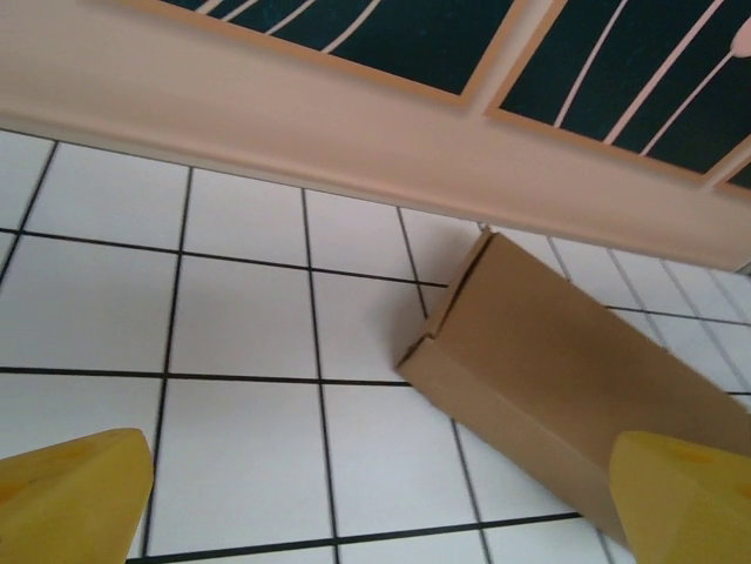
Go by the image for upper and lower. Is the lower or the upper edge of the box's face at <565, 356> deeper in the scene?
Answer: upper
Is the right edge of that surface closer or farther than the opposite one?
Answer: farther
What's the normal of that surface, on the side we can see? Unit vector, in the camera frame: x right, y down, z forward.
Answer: (0.35, -0.60, -0.72)
